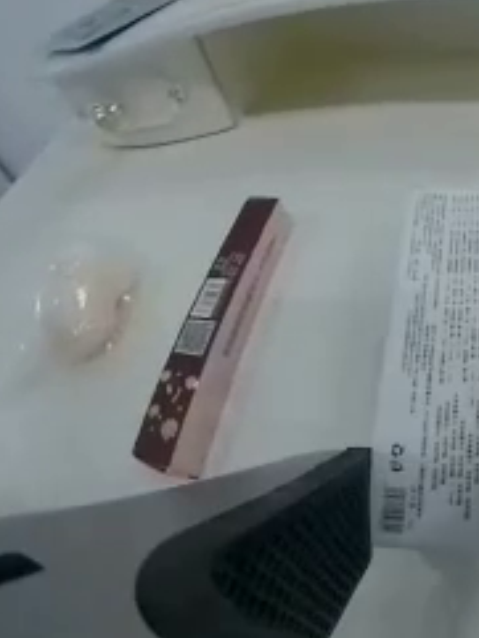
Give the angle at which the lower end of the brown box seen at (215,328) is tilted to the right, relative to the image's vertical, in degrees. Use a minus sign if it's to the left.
-22
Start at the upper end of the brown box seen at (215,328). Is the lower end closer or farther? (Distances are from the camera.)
closer
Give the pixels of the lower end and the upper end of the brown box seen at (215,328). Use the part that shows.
(164,472) and (274,198)
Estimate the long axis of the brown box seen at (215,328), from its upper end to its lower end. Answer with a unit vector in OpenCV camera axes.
(-0.34, 0.87, -0.35)
